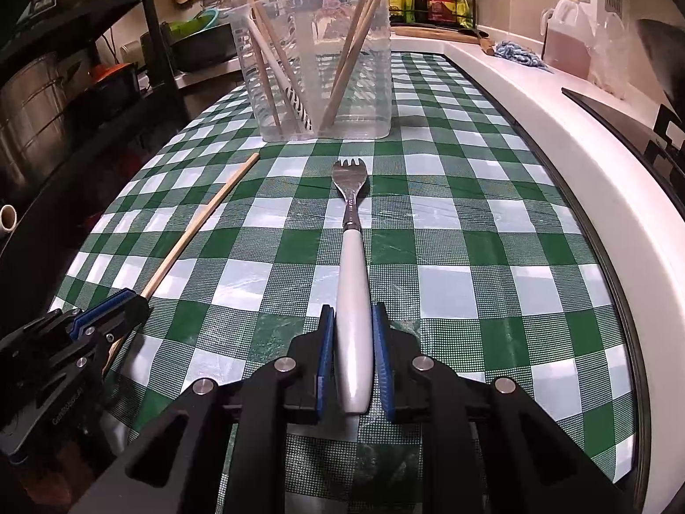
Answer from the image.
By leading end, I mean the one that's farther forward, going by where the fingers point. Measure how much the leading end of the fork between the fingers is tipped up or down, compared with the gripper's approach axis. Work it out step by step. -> Ends: upper (348, 159); lower (356, 413)
Axis, lower to upper (right, down, forward): x=0.00, y=-0.75, z=0.66
Fingers: x=0.03, y=-0.29, z=0.96
Result: 32 degrees up.
